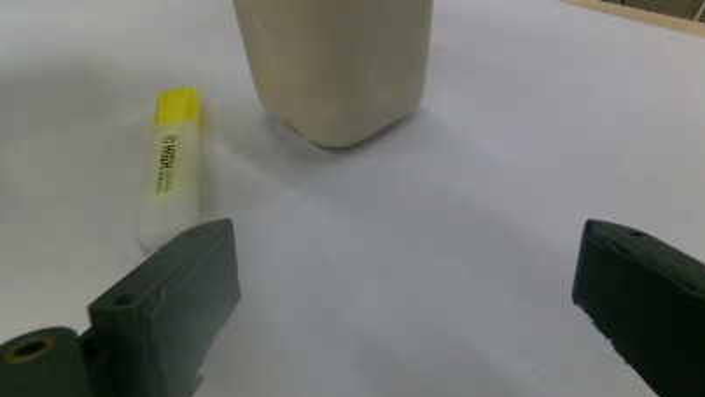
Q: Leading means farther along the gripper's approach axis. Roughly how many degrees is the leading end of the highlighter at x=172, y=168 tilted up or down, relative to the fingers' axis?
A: 29° up
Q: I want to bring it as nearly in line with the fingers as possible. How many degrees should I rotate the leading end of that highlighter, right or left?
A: turn it 19° right
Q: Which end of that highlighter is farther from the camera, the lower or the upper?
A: the upper end
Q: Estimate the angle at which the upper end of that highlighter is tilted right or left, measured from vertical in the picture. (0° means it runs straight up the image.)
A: 6° right
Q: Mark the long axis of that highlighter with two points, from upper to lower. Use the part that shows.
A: x=181, y=85 and x=164, y=250
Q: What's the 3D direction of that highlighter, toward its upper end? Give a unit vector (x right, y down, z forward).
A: (-0.25, -0.68, 0.69)
